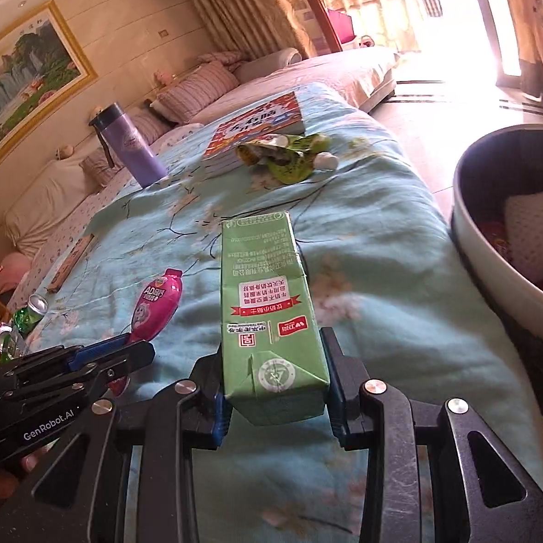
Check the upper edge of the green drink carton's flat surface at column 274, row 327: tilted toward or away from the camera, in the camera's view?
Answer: Away
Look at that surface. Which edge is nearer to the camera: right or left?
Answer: Right
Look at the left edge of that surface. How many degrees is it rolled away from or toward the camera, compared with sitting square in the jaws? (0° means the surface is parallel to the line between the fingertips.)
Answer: 11 degrees away
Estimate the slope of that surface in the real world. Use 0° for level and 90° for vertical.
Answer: 16 degrees
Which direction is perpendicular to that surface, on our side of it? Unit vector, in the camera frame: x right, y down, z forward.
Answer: [-0.19, -0.66, -0.72]
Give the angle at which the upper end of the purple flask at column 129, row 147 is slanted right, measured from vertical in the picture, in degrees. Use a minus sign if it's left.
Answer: -38
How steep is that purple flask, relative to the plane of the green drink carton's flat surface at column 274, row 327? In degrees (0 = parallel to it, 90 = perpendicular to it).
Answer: 72 degrees
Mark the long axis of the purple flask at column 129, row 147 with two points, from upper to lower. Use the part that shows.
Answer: column 101, row 111 and column 158, row 182
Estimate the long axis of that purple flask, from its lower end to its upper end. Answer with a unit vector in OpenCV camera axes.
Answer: [-0.48, -0.61, -0.63]
